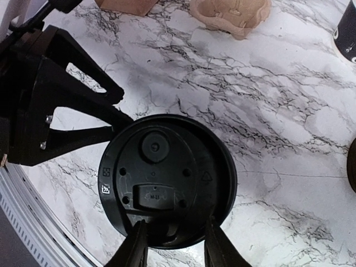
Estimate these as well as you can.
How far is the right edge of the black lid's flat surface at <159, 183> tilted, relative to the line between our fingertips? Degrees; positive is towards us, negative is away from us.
9
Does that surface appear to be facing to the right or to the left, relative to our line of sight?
left
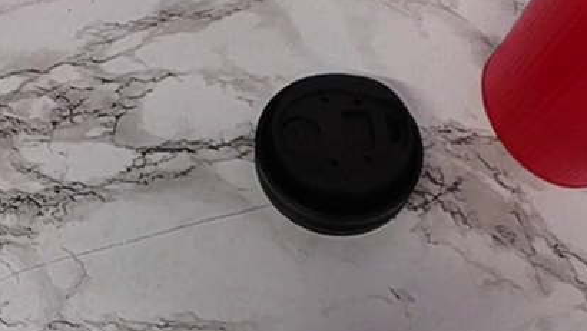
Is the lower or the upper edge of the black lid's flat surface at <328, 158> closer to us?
lower
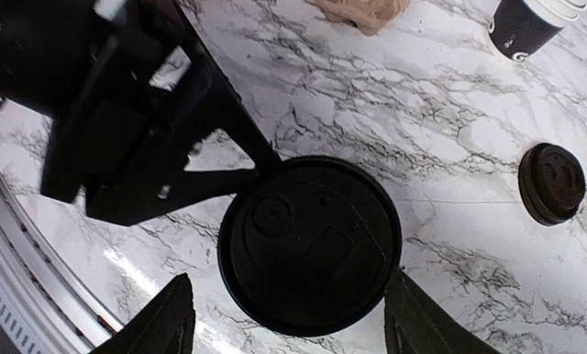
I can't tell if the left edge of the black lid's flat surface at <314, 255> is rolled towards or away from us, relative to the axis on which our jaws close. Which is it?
away
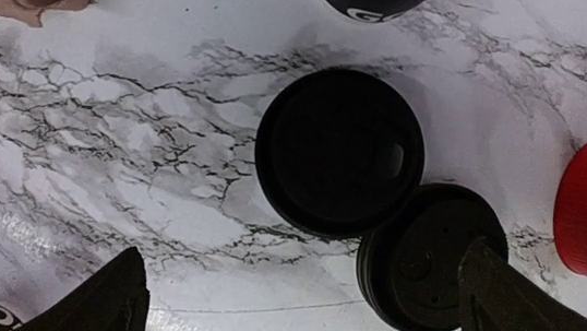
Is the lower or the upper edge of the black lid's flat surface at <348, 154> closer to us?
lower
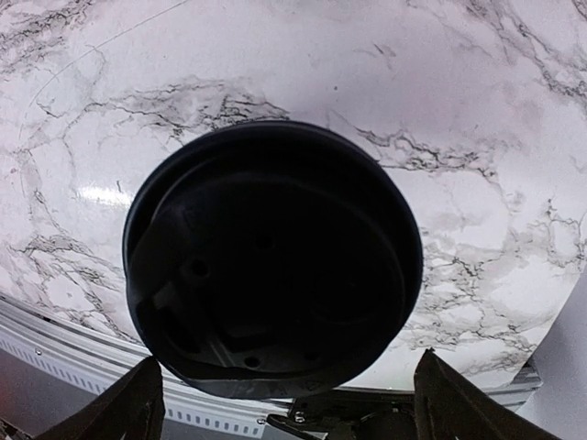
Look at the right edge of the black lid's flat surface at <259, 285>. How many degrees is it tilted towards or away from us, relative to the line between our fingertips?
towards by 3 degrees
